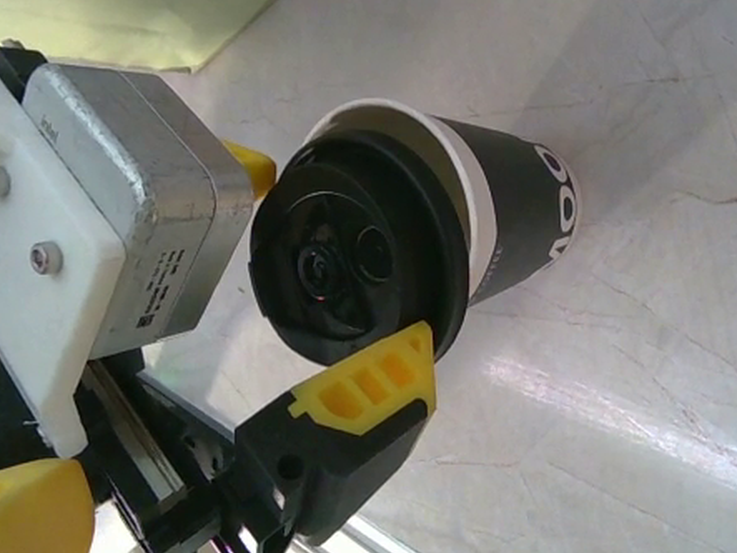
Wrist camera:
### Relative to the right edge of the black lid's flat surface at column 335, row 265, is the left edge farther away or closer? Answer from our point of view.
Farther away.

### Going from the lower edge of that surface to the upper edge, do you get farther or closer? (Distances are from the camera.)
Closer.

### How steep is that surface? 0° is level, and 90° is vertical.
8°.

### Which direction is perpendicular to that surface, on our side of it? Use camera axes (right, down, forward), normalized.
(-0.60, 0.23, -0.77)

